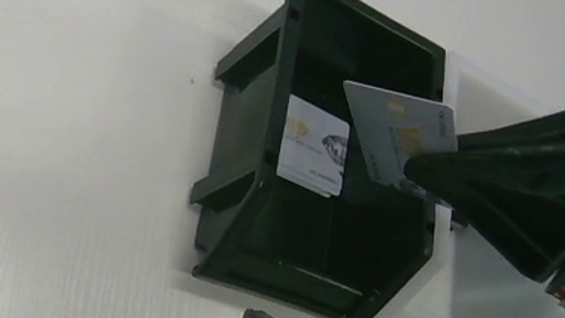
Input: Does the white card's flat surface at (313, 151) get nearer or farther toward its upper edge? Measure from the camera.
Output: Farther.
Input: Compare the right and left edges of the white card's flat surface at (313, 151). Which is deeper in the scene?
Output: The right edge.
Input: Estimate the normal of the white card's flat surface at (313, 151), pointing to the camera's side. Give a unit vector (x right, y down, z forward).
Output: [0.58, -0.28, -0.76]
